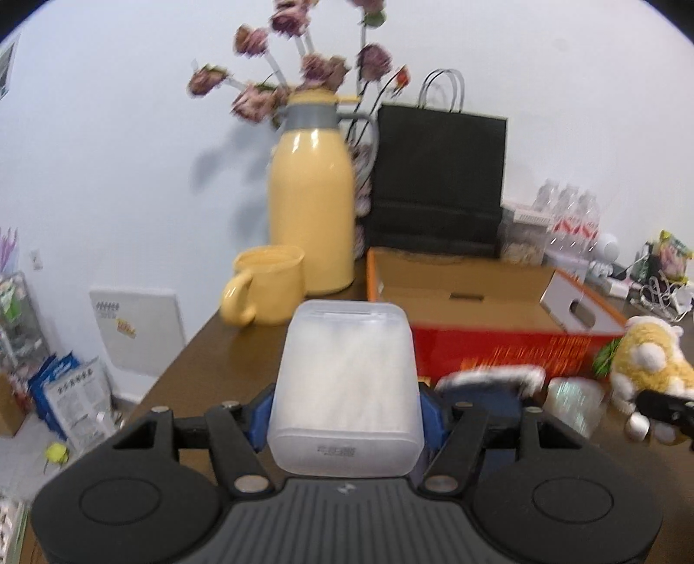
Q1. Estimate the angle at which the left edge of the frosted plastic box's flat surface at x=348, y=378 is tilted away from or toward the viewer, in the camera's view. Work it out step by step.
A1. Normal (right, down, forward): x=0.02, y=-0.79, z=-0.61
Result: 2° toward

